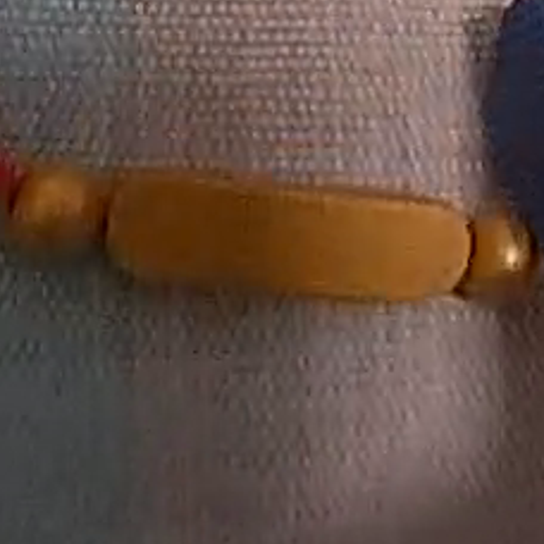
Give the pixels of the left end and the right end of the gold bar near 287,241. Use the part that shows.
103,221 and 470,256
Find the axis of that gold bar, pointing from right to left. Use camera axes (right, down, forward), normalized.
[-0.97, -0.12, -0.22]
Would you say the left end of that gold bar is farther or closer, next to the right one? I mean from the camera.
Closer.
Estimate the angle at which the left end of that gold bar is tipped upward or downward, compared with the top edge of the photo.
Up by 5°.
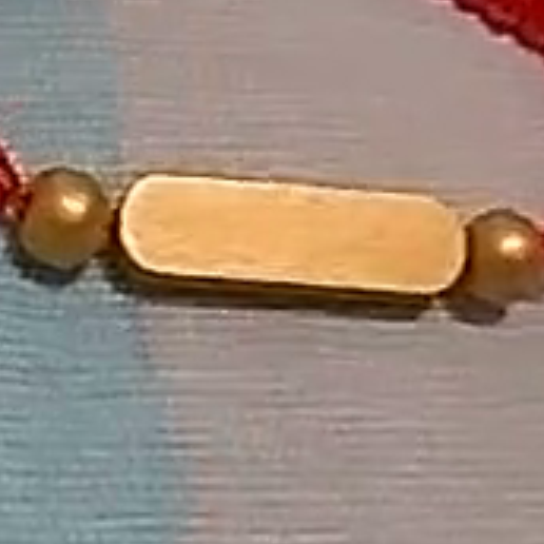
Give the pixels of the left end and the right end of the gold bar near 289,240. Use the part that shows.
114,224 and 464,256
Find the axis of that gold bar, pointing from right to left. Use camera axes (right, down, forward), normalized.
[-0.94, -0.08, -0.33]
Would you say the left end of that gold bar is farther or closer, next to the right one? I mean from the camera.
Closer.
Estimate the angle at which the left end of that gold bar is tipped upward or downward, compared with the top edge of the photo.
Up by 5°.
